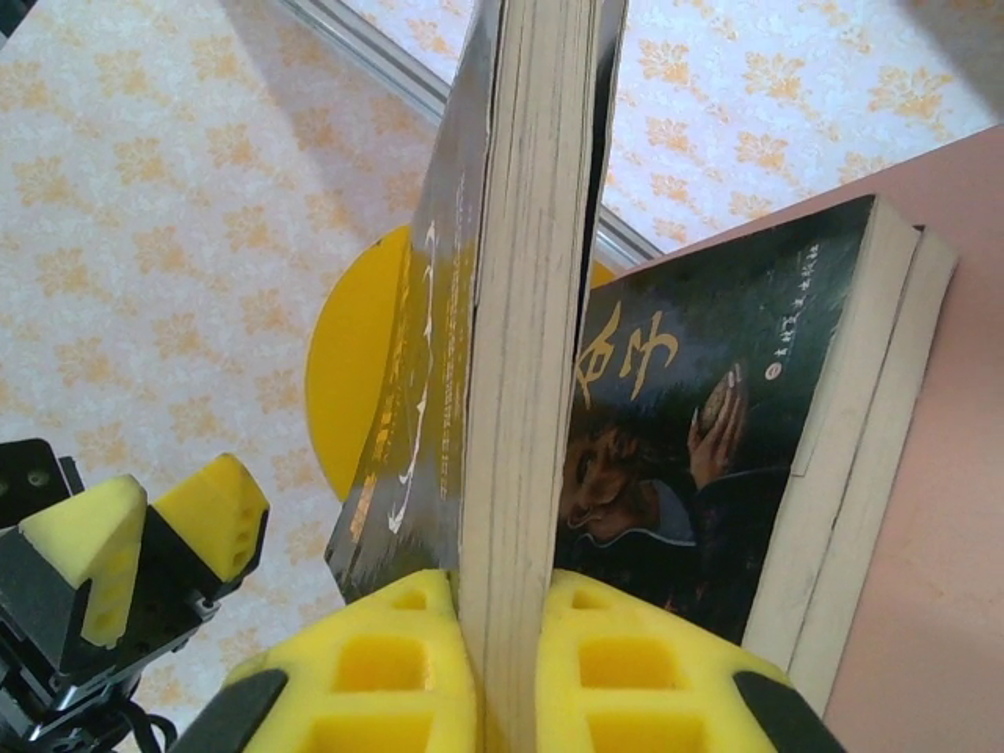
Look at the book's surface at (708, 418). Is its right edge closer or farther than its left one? closer
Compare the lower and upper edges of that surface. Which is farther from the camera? the upper edge
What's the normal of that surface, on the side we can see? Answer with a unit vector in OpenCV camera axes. (-0.84, -0.45, -0.31)
